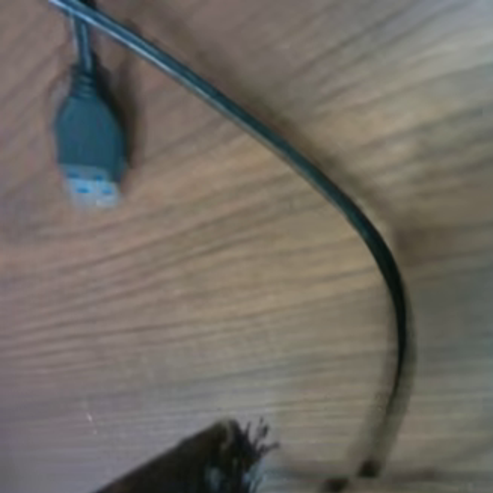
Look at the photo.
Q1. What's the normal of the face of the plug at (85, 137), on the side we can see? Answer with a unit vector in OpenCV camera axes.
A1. [-0.50, 0.37, -0.78]

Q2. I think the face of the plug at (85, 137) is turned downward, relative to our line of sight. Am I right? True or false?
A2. true

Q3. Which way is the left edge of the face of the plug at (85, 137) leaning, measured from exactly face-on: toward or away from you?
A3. away from me

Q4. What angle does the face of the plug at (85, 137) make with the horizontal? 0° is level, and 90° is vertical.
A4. 10°

